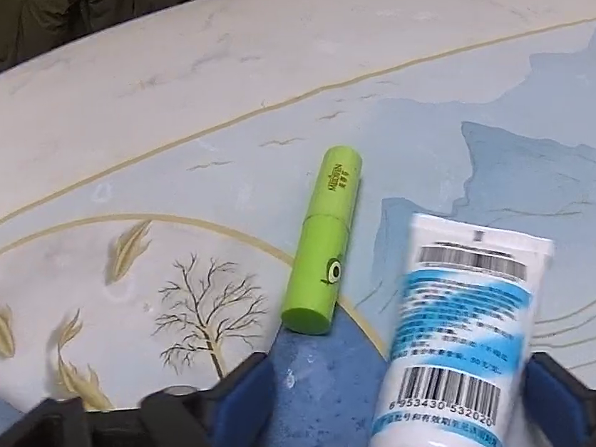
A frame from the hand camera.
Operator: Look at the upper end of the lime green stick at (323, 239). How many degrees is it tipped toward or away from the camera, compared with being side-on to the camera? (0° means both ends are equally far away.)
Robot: Away from the camera by 41°.
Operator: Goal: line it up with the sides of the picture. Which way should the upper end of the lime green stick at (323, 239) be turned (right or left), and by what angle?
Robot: Turn it left by 12°.
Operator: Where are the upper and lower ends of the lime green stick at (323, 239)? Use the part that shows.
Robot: (345, 145) and (303, 334)
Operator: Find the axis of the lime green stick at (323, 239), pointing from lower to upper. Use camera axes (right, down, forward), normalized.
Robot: x=0.20, y=-0.74, z=0.65
